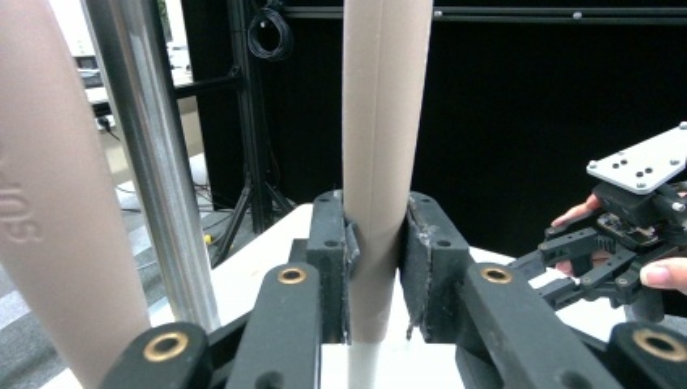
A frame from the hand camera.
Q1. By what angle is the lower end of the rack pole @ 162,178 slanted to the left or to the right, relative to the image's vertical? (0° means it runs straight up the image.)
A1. 14° right

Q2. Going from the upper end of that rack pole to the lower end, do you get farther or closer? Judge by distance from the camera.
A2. Farther

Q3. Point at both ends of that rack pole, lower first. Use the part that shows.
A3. 201,334 and 119,0

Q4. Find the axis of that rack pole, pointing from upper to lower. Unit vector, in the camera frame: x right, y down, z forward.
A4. [0.01, 0.90, 0.43]

